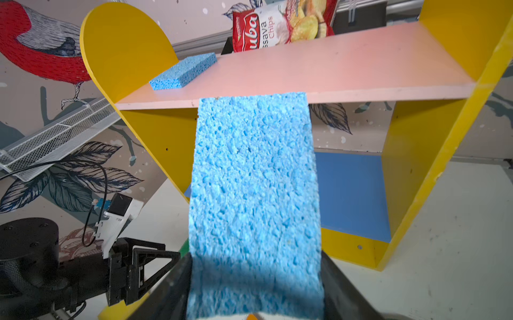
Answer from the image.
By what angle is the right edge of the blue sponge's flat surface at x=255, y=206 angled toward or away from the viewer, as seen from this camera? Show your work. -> Normal (right, down, forward): (-0.08, -0.28, -0.96)
Result: toward by 5°
